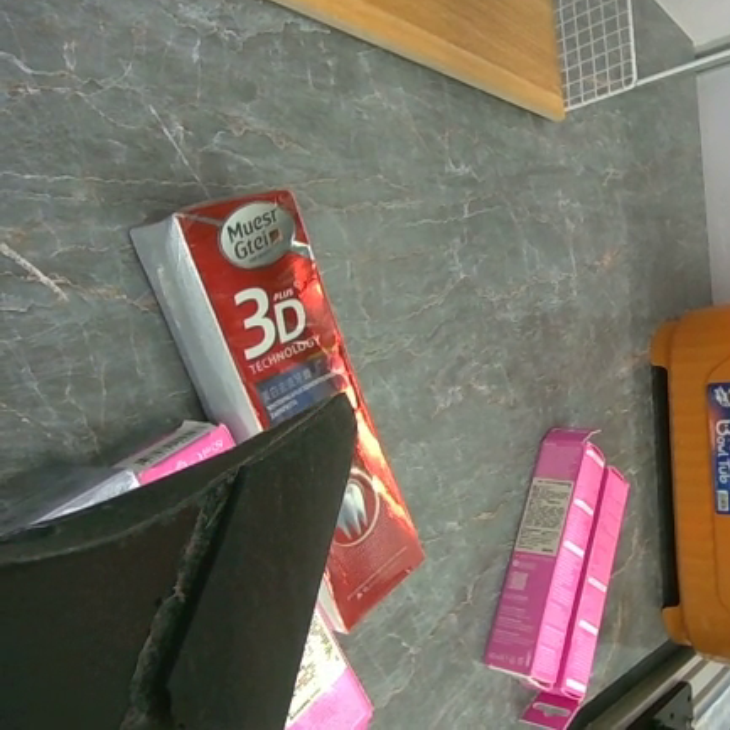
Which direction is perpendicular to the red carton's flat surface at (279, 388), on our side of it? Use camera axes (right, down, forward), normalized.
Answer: (0.65, -0.08, -0.75)
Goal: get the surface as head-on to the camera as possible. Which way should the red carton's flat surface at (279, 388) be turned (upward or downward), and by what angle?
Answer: turn it down by 4°
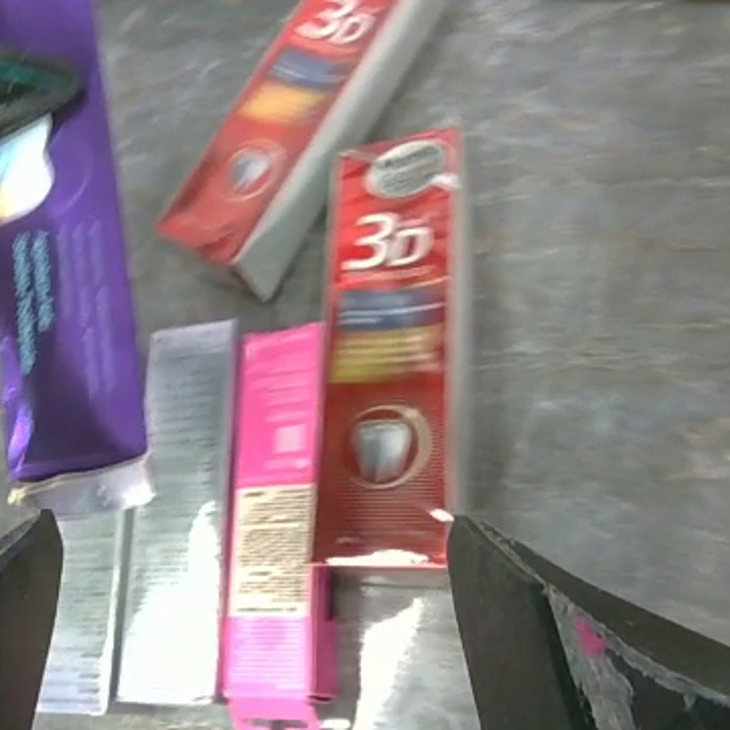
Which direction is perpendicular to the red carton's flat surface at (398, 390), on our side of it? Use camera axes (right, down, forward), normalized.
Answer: (-0.28, -0.42, -0.86)
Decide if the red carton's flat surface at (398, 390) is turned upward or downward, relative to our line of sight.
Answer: up
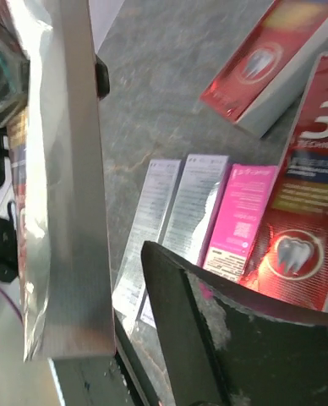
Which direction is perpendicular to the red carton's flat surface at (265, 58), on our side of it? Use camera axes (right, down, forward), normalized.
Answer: (-0.63, -0.25, -0.73)
